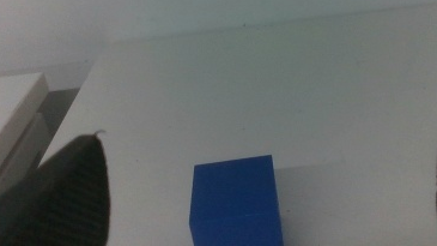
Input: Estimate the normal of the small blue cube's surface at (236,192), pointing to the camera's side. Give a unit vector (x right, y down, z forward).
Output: (-0.16, -0.79, -0.59)
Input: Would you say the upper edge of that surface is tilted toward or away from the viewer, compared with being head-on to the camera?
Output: Away from the viewer
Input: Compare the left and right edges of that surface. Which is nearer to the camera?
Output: The right edge
